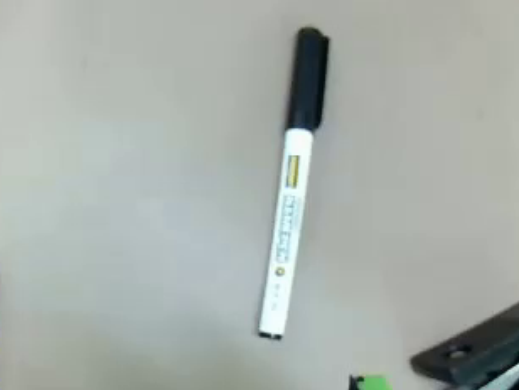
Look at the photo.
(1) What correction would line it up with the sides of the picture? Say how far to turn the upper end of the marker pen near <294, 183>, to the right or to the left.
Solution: turn it left by 8 degrees
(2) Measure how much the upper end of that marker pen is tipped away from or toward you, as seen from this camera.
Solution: away by 12 degrees
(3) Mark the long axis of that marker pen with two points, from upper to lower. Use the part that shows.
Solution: <312, 27> and <269, 338>
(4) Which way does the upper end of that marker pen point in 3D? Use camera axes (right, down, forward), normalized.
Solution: (0.15, -0.97, 0.17)
